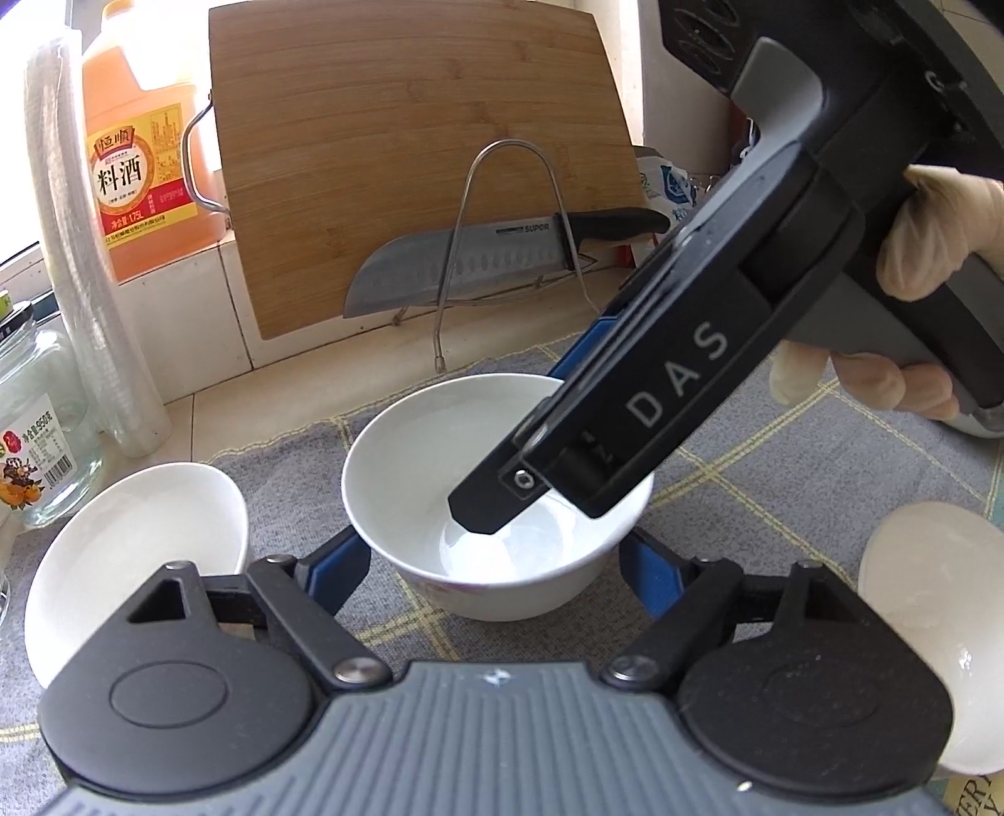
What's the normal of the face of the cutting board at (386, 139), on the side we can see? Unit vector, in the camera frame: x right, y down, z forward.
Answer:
[0.53, 0.15, -0.84]
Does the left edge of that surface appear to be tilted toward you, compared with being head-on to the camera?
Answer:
Yes
